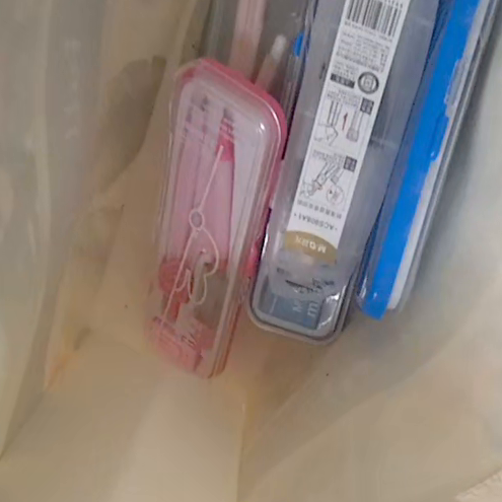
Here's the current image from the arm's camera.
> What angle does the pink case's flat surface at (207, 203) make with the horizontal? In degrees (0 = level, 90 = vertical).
27°
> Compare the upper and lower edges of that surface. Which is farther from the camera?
the lower edge
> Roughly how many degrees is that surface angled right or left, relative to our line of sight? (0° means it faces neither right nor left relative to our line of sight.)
left by 35°
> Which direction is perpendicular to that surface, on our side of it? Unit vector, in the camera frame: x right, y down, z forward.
[-0.53, 0.21, -0.83]
